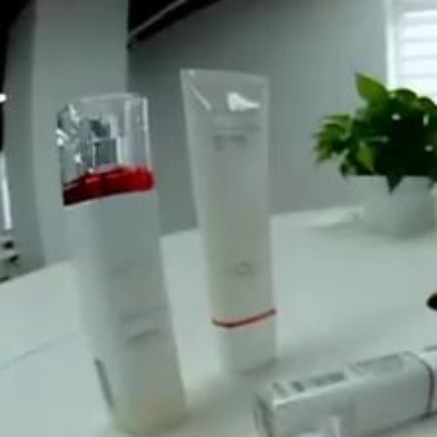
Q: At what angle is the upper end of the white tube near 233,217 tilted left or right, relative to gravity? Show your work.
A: Ends: upper 224,65; lower 250,372
Axis, lower to upper (right, down, forward): [-0.11, -0.99, -0.04]
Up: [-0.10, -0.99, -0.08]
Result: Left by 1°
